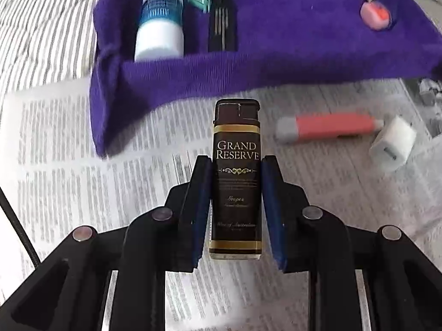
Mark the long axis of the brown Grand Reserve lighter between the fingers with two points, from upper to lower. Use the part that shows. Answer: <237, 98> and <236, 258>
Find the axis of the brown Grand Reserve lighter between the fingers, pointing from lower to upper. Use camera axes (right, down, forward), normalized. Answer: [0.03, -0.97, 0.23]
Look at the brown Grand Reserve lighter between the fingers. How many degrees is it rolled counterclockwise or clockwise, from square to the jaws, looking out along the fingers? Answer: 1° CW
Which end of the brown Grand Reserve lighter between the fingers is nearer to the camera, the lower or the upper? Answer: lower
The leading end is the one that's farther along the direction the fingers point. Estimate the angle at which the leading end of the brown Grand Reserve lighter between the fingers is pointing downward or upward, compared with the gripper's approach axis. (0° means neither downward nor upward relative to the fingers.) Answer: 46° up
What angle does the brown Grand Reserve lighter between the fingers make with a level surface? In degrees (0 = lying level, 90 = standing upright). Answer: 4°
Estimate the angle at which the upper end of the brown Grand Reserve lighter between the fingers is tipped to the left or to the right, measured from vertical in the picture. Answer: 0°
